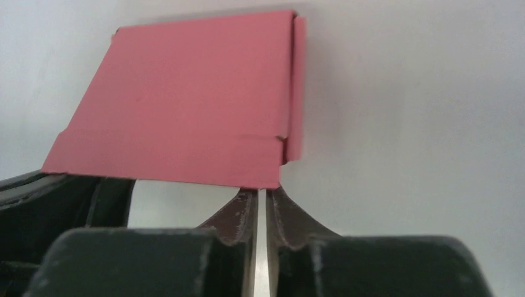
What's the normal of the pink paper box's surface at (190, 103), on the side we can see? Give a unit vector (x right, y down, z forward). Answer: (-0.15, -0.42, -0.90)
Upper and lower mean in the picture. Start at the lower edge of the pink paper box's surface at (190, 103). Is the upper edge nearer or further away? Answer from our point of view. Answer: Further away
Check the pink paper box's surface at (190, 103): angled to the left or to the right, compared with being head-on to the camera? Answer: Left
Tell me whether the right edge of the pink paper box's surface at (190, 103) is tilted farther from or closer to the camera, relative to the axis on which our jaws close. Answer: Closer
